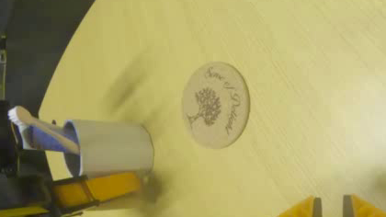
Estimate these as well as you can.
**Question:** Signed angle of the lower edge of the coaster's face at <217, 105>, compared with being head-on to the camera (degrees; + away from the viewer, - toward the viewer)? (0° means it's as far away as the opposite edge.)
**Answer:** -7

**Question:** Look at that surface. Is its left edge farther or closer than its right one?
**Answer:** Farther

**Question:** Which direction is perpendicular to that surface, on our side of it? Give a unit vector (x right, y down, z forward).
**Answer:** x=-0.75, y=-0.08, z=-0.66

